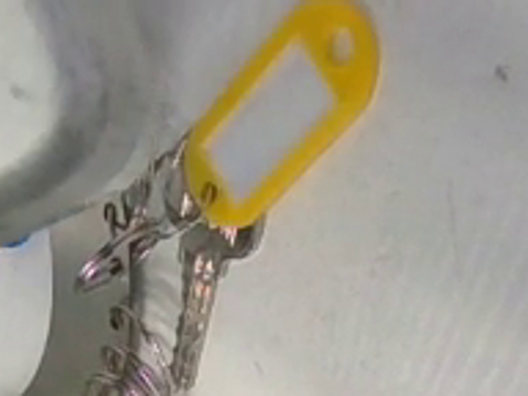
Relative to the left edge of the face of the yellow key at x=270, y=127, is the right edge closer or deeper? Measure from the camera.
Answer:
closer
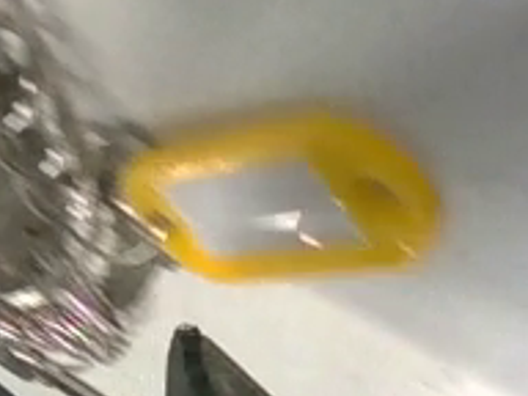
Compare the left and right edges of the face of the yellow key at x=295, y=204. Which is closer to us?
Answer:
the right edge
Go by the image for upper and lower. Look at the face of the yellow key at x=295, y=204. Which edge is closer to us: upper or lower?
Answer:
the upper edge
